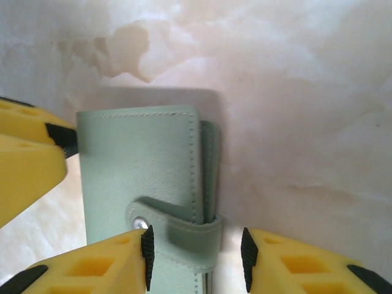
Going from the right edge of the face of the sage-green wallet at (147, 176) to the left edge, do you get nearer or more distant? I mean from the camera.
More distant.
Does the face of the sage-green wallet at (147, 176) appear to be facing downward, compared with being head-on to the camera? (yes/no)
Yes.
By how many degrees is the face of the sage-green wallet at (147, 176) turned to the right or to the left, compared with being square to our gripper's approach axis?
27° left.
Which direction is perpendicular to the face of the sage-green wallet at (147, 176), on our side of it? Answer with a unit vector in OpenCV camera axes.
x=-0.44, y=0.13, z=-0.89
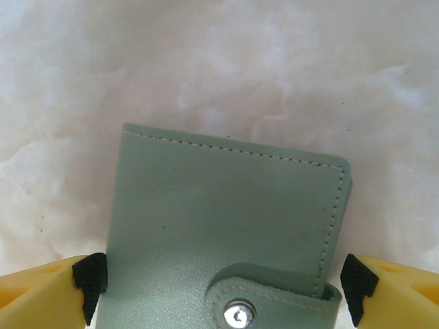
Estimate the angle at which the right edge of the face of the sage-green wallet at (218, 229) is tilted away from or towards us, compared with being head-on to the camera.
6° towards.
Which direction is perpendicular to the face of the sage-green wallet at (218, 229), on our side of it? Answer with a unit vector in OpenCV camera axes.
x=-0.09, y=0.07, z=-0.99
